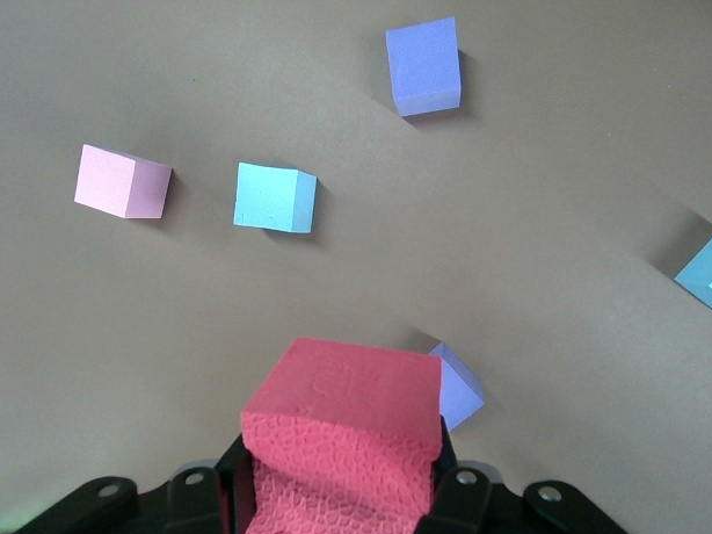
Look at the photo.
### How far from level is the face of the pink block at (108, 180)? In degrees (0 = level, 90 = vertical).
1°

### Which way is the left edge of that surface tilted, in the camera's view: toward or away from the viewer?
away

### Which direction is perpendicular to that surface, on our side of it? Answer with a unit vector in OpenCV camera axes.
(-0.19, 0.09, -0.98)

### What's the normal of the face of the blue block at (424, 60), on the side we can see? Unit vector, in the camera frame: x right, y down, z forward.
(-0.22, 0.08, -0.97)

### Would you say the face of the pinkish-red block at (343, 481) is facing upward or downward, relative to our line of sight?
down

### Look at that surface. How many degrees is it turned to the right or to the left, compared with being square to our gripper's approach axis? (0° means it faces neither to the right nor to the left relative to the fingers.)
left by 8°

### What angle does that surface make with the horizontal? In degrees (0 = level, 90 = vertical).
1°

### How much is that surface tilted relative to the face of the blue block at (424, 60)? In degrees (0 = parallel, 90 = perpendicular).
3°

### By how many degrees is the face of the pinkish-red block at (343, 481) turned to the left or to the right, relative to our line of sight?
left by 13°

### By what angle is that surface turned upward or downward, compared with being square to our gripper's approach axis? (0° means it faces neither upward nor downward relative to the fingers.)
down by 2°

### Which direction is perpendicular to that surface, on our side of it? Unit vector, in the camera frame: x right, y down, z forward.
(-0.18, 0.09, -0.98)

